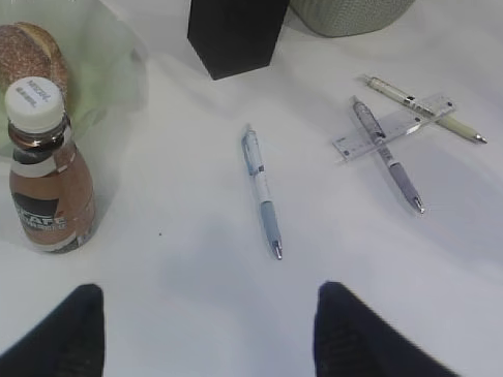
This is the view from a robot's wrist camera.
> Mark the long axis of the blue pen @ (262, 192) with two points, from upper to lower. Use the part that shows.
(245, 125) and (279, 259)
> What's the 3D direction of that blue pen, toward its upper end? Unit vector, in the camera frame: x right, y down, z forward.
x=-0.20, y=-0.84, z=0.50
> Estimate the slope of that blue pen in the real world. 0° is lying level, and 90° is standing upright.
0°
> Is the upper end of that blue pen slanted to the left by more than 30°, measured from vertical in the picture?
no
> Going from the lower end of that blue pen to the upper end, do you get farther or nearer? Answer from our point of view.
farther
